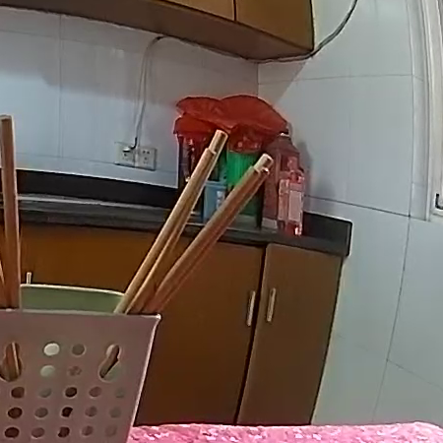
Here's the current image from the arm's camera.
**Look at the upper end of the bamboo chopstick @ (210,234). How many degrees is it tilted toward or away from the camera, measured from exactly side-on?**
Toward the camera by 9°.

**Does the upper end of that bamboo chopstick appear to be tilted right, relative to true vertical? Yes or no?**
Yes.

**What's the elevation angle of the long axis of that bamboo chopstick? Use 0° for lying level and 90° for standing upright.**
59°.

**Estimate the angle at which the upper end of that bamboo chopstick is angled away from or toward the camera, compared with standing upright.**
Toward the camera by 7°.

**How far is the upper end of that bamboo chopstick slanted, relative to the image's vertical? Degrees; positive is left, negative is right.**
-38

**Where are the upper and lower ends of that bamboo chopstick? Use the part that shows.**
(269,156) and (148,312)

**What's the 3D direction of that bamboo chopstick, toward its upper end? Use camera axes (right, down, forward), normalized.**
x=0.63, y=-0.77, z=-0.12

